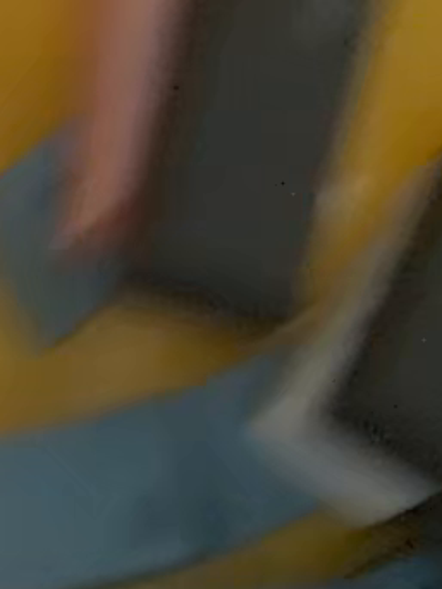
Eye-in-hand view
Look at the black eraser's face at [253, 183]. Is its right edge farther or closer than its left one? farther
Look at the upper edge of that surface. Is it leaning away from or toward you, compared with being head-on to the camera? away from me
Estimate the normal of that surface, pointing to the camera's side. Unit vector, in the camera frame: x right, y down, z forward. (0.59, -0.37, -0.72)
